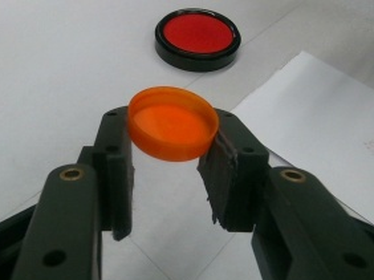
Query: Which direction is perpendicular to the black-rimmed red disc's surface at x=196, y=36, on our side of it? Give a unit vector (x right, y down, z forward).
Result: [0.15, -0.60, -0.78]
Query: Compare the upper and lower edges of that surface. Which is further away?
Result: The upper edge.
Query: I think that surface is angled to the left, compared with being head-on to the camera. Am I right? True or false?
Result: False.
